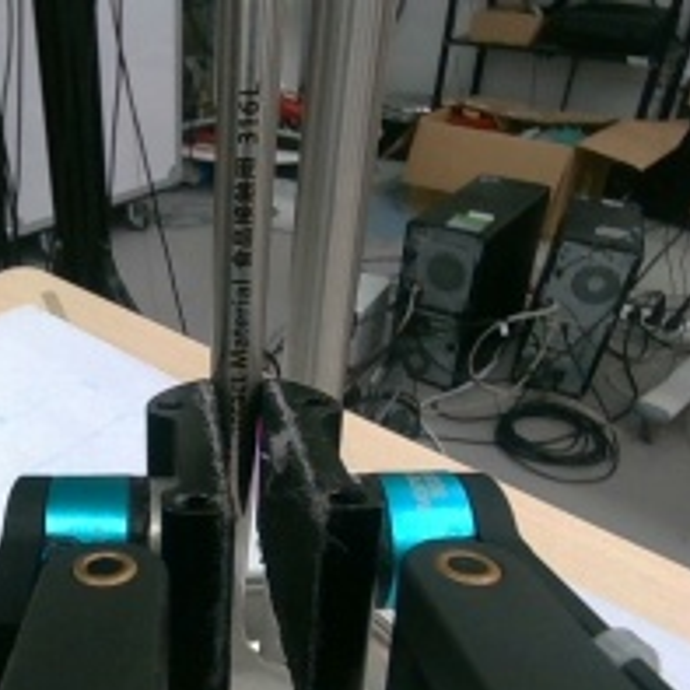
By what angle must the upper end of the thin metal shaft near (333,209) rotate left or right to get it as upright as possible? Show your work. Ends: upper (356,1); lower (312,392)
Axis, lower to upper (right, down, forward): [0.11, -0.91, -0.41]
Up: [0.14, -0.86, -0.50]
Result: Turn it 2° right.
